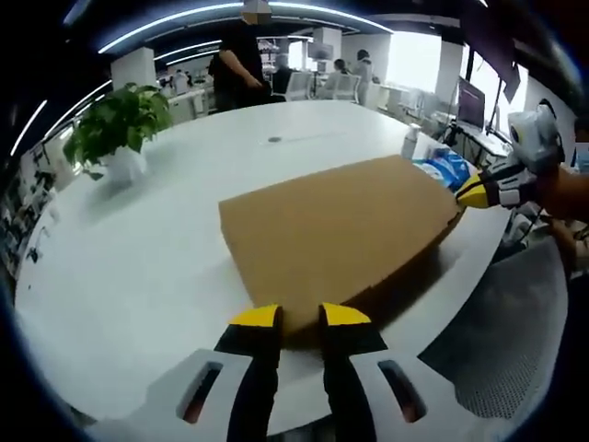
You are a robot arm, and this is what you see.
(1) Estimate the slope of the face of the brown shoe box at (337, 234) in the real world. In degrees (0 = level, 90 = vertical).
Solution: 1°
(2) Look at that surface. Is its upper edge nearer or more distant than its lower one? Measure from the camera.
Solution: More distant
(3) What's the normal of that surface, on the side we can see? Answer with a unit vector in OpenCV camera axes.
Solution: [0.00, -0.71, -0.71]
